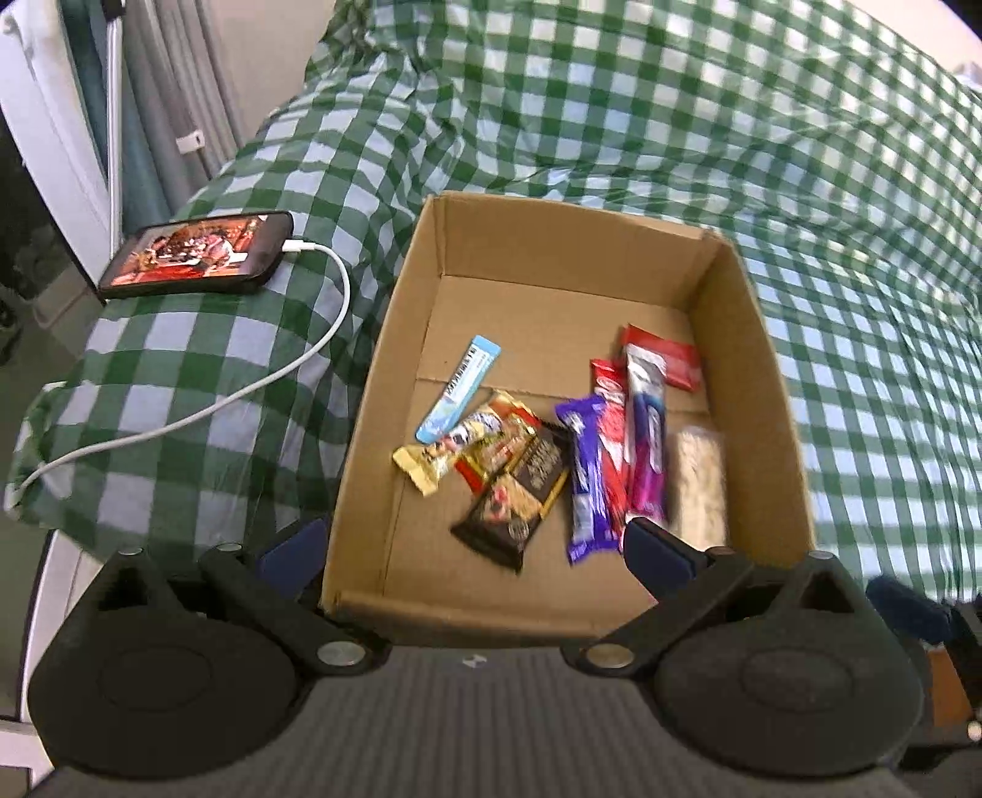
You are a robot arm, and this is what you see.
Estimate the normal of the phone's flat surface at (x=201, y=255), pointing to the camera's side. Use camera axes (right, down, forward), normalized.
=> x=0.11, y=-0.53, z=-0.84
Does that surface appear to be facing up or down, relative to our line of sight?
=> up
